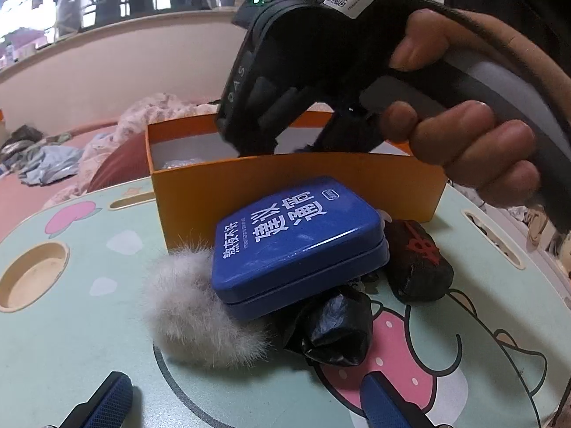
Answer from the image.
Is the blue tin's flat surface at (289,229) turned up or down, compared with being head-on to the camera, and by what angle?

Up by 58°.

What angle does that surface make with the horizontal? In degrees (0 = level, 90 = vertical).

22°.

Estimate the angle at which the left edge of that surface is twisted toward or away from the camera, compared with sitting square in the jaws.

Away by 22°.

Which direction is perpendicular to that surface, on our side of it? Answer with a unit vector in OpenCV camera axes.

[-0.28, -0.85, -0.45]

